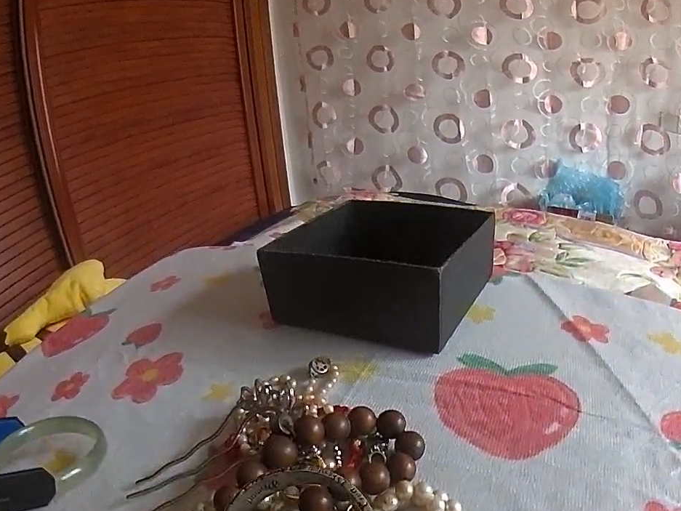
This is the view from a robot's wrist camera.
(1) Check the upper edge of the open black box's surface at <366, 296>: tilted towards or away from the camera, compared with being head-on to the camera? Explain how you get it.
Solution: Normal (right, down, forward): [-0.51, 0.36, -0.78]
Result: towards
